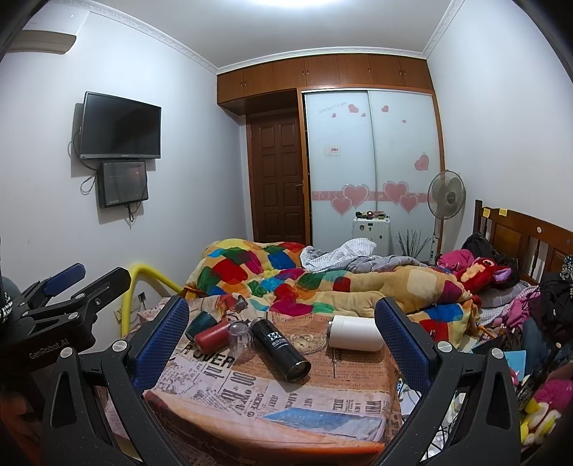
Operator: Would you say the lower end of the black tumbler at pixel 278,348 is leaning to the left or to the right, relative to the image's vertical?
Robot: right
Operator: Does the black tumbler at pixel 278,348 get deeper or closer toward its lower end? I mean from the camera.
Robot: closer
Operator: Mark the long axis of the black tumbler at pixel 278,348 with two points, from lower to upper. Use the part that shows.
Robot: 303,377 and 255,319
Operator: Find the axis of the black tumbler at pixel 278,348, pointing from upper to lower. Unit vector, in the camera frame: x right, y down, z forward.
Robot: x=0.52, y=0.24, z=-0.82
